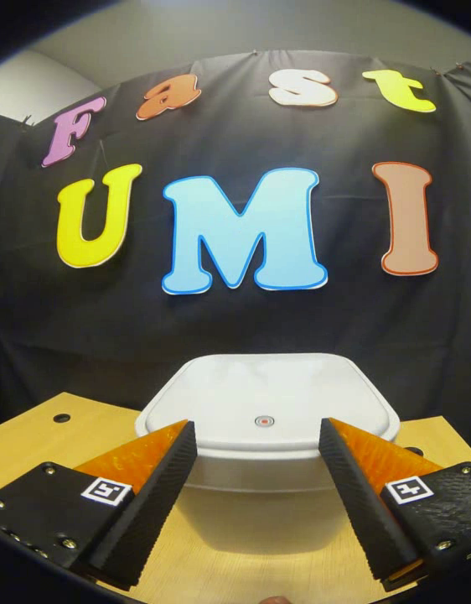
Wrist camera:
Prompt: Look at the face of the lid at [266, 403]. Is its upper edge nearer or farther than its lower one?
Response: Farther

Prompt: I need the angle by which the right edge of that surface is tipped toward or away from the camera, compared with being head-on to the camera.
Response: 1 degree toward the camera

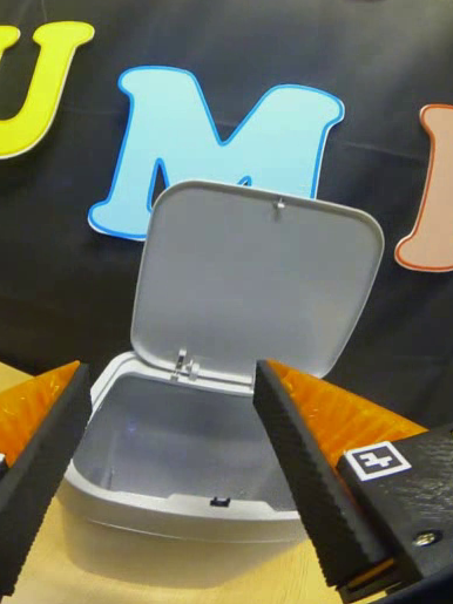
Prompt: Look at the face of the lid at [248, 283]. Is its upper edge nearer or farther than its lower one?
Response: Nearer

